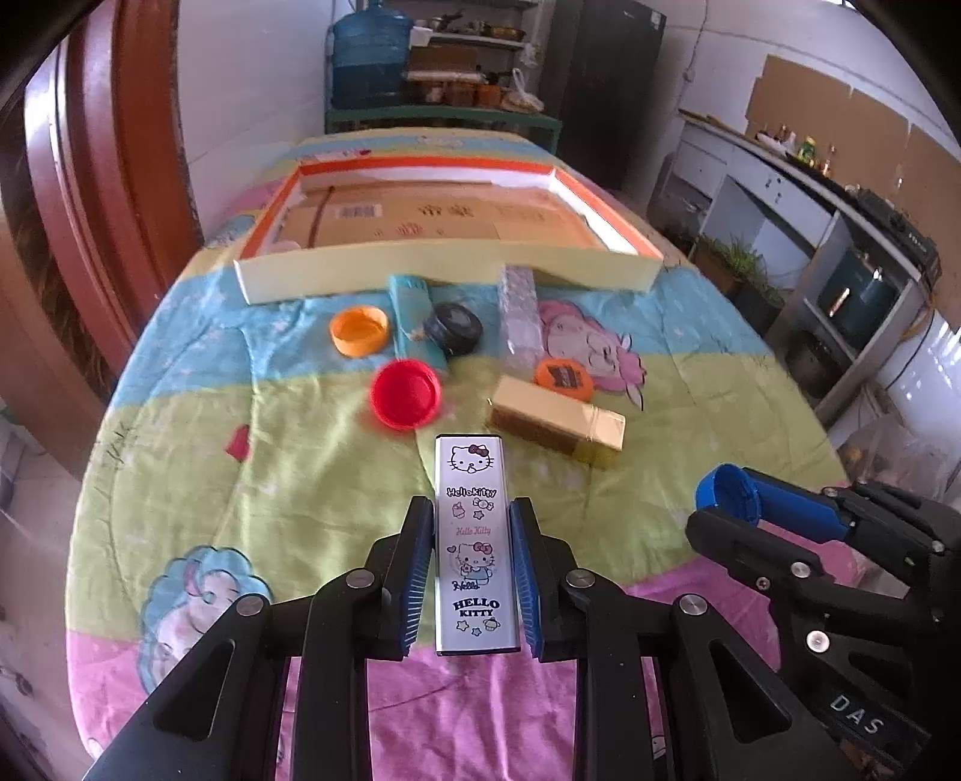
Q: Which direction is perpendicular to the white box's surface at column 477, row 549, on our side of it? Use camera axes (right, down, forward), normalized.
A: (0.15, -0.57, -0.81)
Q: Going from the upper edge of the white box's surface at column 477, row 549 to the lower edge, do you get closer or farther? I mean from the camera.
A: Closer
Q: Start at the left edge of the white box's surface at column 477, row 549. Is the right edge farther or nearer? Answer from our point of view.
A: Farther
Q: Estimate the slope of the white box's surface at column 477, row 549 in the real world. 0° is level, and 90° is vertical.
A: 6°
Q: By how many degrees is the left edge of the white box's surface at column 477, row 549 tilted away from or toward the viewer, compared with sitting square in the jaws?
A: 7° toward
